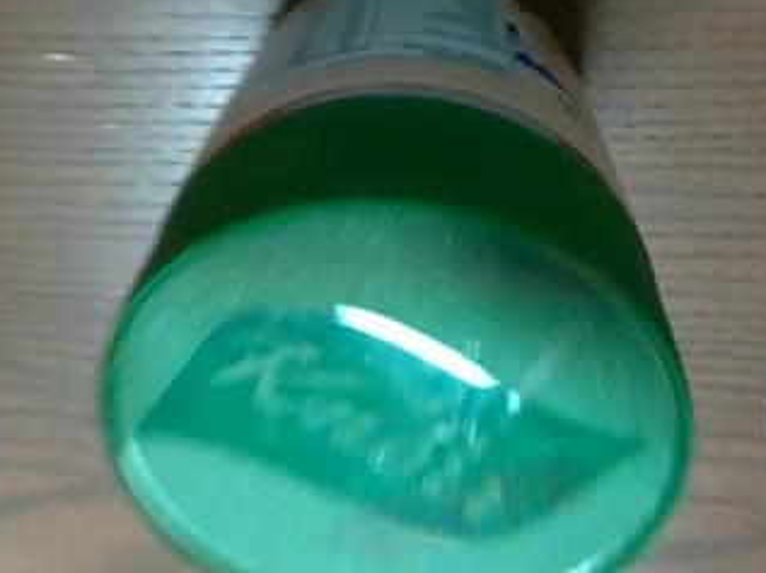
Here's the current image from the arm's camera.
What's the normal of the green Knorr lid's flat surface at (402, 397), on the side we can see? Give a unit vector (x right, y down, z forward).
[-0.06, 0.59, -0.81]
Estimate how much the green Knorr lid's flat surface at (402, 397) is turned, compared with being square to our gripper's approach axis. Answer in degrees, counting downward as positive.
1
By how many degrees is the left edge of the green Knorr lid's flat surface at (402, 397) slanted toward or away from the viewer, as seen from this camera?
3 deg away.
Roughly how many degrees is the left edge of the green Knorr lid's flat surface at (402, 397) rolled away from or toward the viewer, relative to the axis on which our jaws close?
5 deg away.
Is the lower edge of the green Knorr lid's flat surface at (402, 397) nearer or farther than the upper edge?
Farther.
